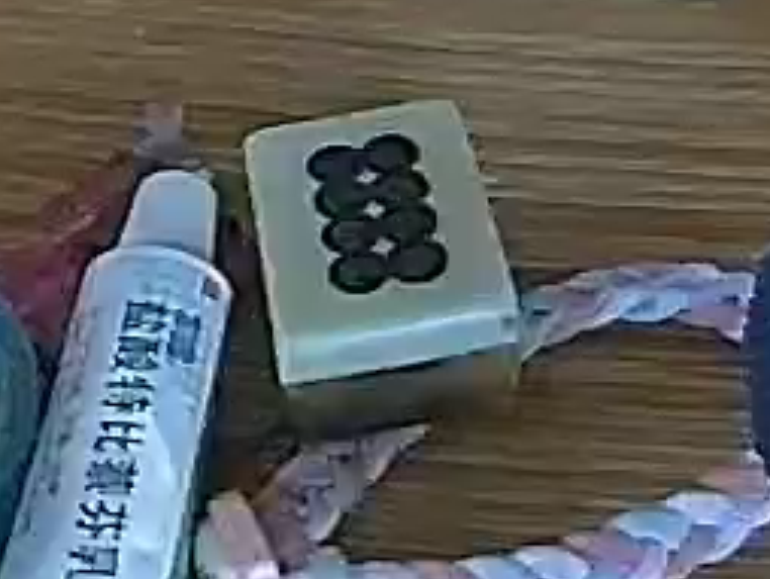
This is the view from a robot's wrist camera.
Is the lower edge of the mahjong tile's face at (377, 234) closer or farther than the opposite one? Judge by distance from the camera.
Closer
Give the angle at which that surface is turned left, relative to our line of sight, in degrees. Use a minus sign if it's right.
6
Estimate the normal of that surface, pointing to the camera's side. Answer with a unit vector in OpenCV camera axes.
x=-0.07, y=-0.65, z=-0.75
